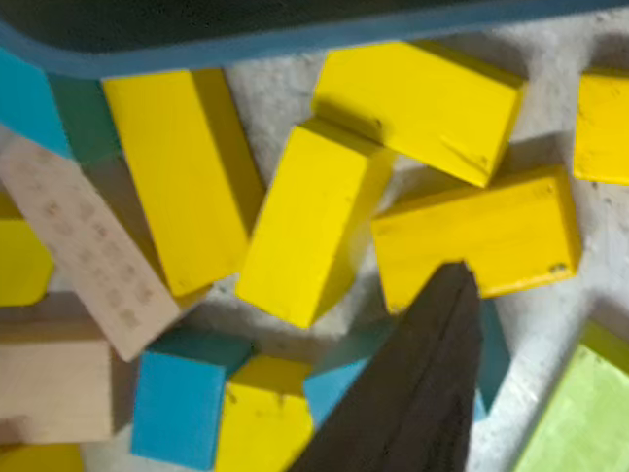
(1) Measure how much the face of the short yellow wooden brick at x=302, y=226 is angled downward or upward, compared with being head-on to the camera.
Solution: down by 19 degrees
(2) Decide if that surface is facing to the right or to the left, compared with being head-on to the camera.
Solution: left
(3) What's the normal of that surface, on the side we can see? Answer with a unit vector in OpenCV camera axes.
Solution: [-0.46, 0.31, -0.83]
